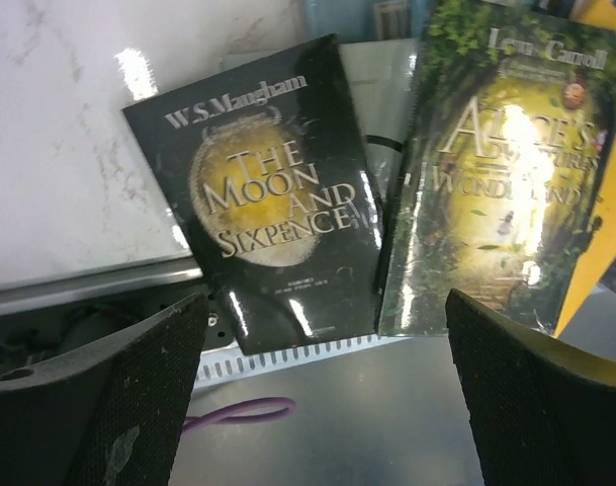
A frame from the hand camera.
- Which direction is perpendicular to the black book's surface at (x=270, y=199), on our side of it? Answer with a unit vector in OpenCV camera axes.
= (-0.13, 0.42, -0.90)
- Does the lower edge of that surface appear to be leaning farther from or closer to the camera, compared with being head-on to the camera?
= Farther from the camera.
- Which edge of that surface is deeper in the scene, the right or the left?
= The left edge.
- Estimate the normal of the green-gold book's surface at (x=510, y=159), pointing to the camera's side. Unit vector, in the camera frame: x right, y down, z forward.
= (0.15, 0.30, -0.94)
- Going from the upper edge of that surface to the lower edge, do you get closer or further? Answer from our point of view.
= Further.
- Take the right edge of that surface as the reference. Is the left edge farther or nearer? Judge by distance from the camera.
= Nearer.
